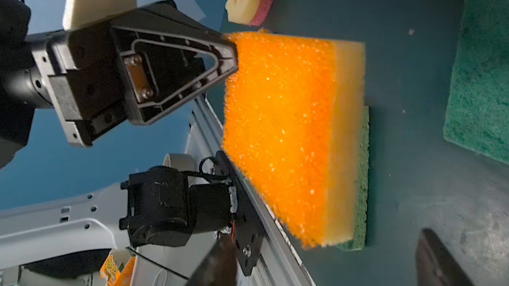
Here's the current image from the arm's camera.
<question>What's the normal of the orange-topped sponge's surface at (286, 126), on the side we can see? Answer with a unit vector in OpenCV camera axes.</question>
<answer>x=-0.93, y=0.06, z=-0.37</answer>
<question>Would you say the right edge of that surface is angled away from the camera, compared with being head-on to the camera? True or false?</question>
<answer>False</answer>
